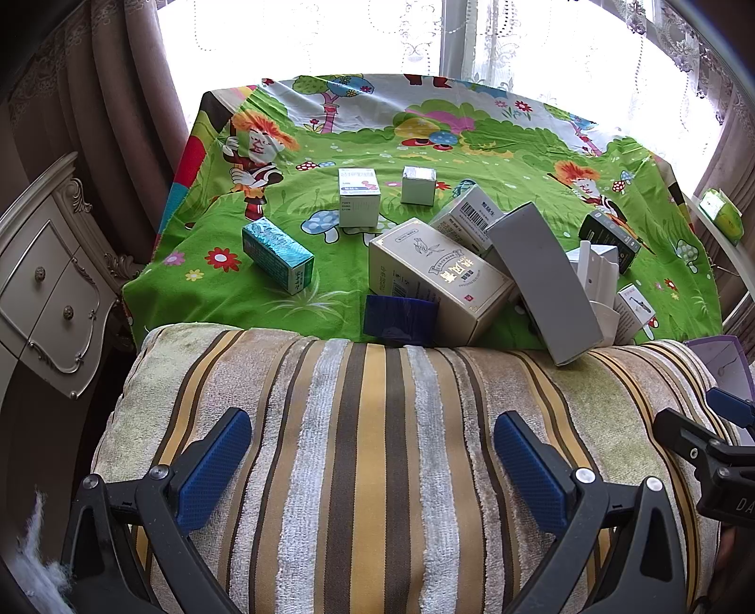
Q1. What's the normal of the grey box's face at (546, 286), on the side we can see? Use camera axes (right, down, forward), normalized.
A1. (-0.42, 0.05, -0.90)

